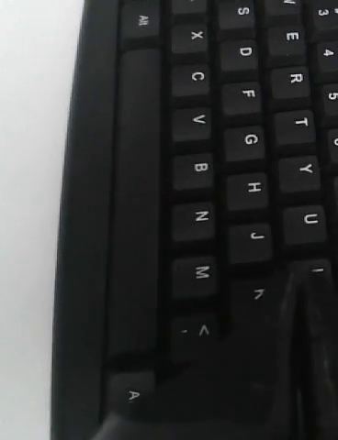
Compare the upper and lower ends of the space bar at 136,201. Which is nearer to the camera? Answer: the lower end
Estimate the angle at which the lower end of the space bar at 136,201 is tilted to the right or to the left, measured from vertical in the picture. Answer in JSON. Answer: {"direction": "left", "degrees": 1}
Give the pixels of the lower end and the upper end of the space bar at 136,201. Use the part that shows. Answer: 131,355 and 139,47
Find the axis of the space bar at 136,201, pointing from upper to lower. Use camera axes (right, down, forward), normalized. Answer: x=0.00, y=0.95, z=-0.30
